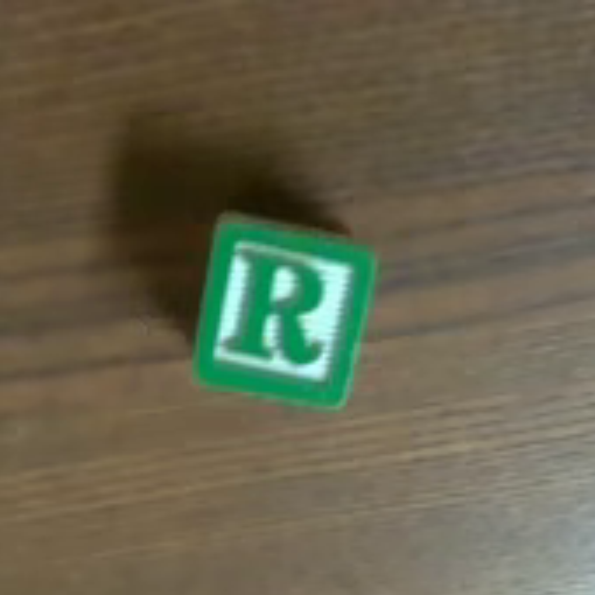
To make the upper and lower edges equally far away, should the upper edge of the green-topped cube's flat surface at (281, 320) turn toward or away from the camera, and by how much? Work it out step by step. Normal (right, down, forward): x=0.04, y=0.10, z=-0.99
Result: Turn it away from the camera by 7°.
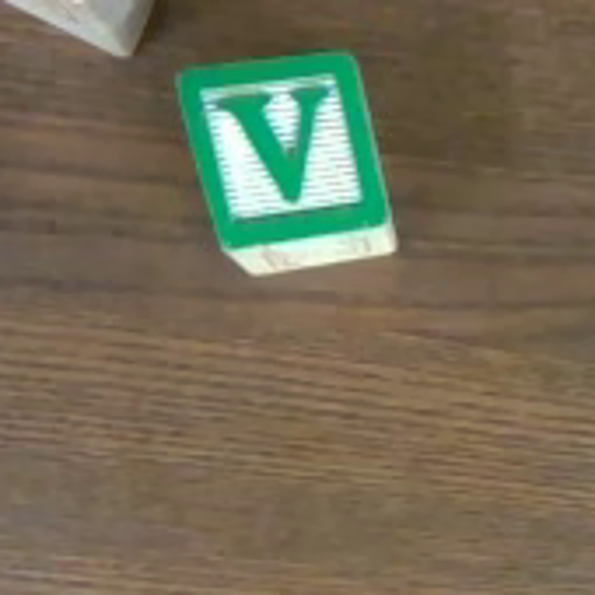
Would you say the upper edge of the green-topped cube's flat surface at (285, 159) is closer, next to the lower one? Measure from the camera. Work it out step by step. Normal (right, down, forward): x=-0.13, y=-0.11, z=-0.99
Result: No.
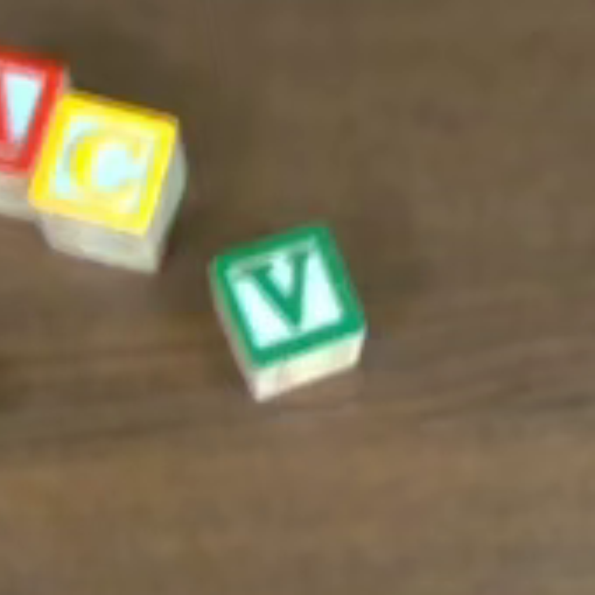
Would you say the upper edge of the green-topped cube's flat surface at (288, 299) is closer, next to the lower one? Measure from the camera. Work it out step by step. Normal (right, down, forward): x=0.01, y=-0.32, z=-0.95
Result: No.
